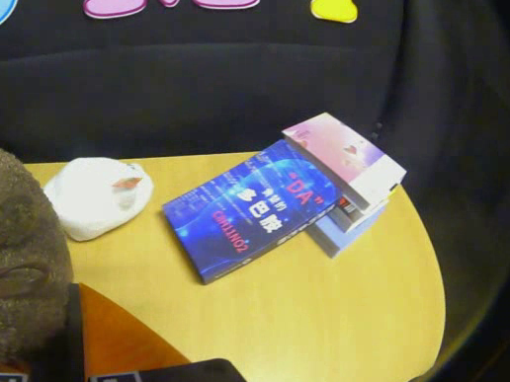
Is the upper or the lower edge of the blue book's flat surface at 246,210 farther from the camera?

upper

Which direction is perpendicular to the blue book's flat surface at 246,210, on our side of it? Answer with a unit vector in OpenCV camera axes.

x=-0.02, y=-0.59, z=-0.81

